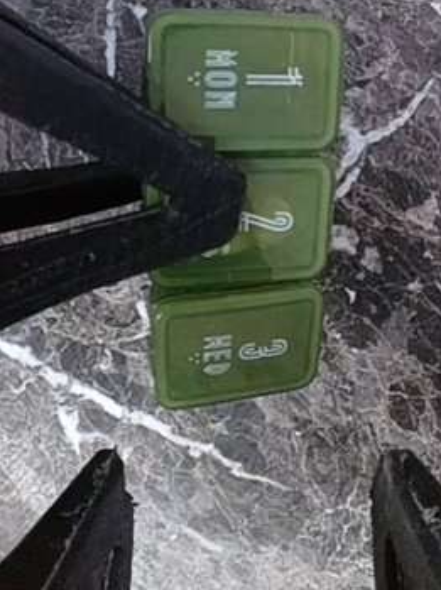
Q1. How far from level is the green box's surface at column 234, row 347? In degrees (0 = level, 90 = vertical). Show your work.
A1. Normal (right, down, forward): (0.27, 0.44, -0.86)
Up: (-0.13, -0.13, -0.98)
Result: 42 degrees.

